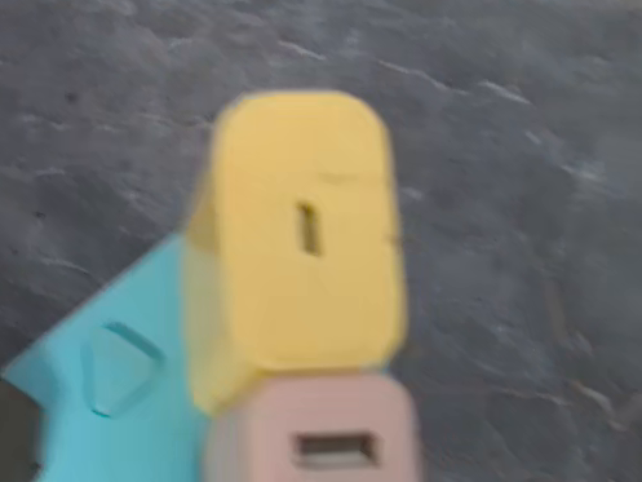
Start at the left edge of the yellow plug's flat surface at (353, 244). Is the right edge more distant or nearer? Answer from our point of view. More distant
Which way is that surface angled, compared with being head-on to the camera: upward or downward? Up
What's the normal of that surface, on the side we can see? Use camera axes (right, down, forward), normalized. x=0.29, y=-0.36, z=-0.89
